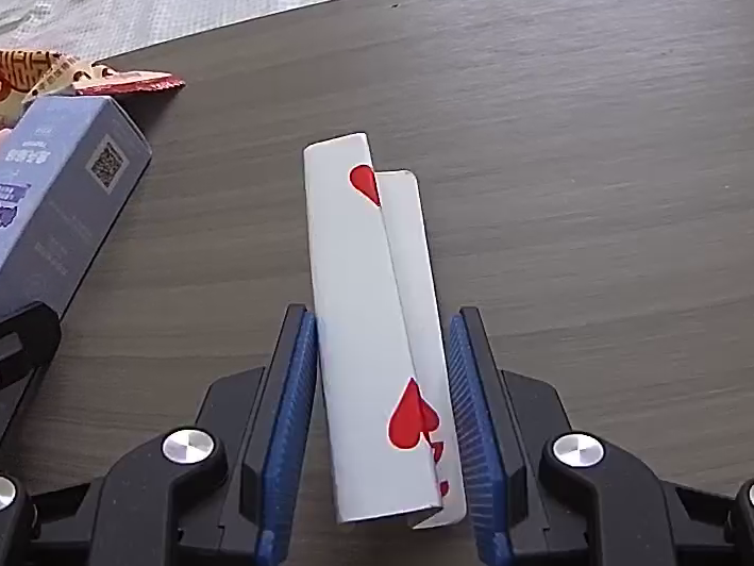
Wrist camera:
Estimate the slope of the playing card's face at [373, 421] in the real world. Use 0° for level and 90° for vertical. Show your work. Normal (right, down, forward): [-0.16, -0.47, -0.87]
Up: [-0.29, -0.50, -0.81]
Result: 8 deg
